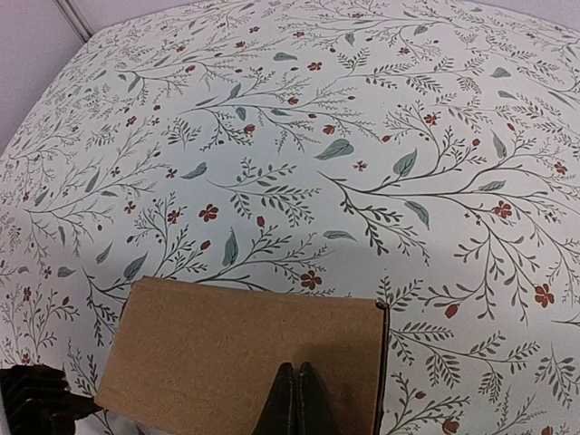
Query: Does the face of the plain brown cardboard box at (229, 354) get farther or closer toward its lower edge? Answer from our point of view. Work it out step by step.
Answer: Normal (right, down, forward): x=-0.14, y=-0.55, z=-0.82
Result: Closer
